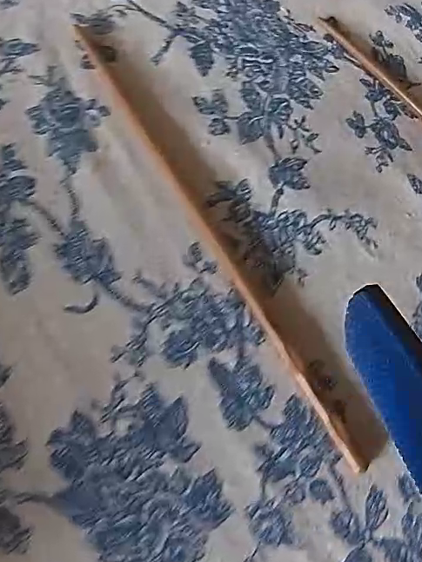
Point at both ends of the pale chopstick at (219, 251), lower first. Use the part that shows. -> (362, 471) and (73, 29)
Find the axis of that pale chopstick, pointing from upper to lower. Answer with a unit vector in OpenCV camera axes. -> [0.52, 0.83, -0.21]
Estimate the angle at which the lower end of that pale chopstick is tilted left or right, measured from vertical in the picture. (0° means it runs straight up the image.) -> 33° right
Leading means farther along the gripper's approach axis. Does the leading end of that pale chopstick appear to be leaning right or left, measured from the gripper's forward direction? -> Left
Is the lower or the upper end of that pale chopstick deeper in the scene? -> The upper end
